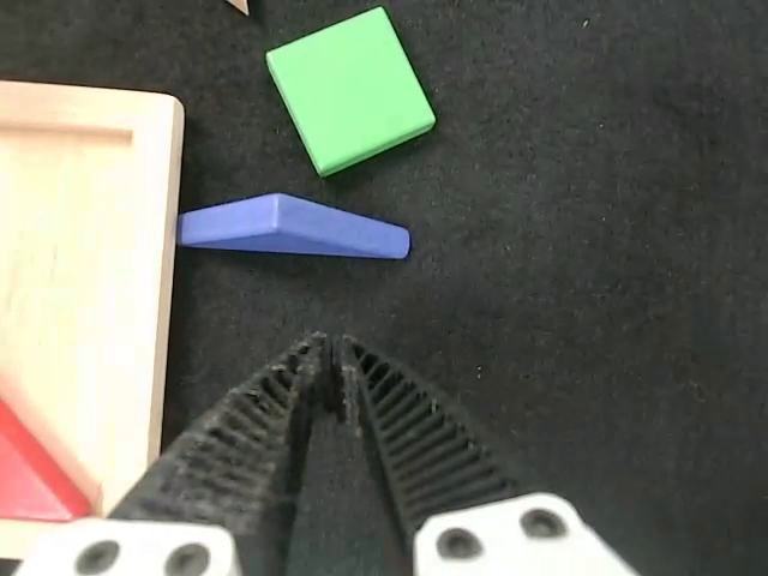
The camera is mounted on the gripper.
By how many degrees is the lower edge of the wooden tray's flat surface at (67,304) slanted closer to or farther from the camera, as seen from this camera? 2° closer
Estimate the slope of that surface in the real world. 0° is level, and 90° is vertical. 2°
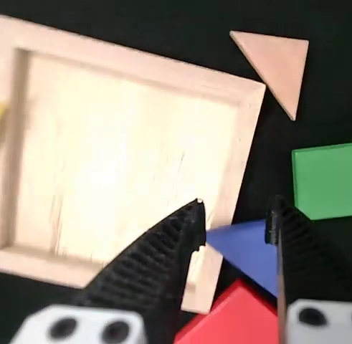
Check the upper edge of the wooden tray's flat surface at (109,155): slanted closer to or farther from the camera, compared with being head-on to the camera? Closer
